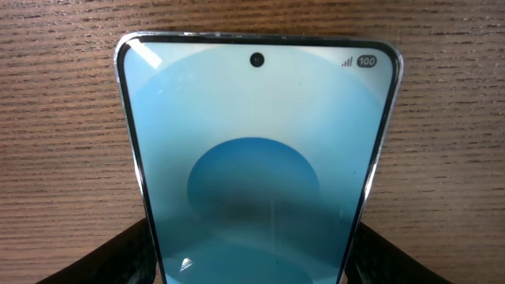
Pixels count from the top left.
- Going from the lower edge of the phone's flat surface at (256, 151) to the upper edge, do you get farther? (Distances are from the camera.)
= No.
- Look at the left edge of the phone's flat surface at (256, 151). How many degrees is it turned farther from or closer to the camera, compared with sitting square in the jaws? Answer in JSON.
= {"direction": "none", "degrees": 0}
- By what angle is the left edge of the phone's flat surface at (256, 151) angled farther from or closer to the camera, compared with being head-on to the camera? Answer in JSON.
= {"direction": "none", "degrees": 0}
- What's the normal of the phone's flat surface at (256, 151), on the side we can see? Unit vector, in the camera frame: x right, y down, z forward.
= x=-0.01, y=0.41, z=-0.91
